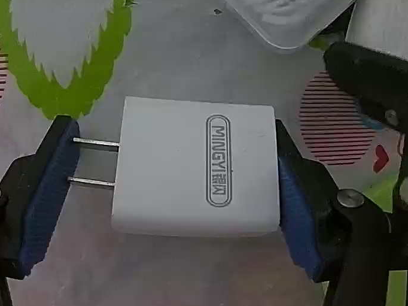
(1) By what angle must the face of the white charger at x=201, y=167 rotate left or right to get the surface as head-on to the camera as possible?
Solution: turn it 7 degrees left
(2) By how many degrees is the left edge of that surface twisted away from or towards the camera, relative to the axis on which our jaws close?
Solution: 1 degree towards the camera
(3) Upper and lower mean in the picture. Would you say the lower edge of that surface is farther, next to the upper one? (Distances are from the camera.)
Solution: no
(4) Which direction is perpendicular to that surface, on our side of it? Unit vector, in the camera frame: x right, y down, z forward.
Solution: x=0.13, y=-0.28, z=-0.95
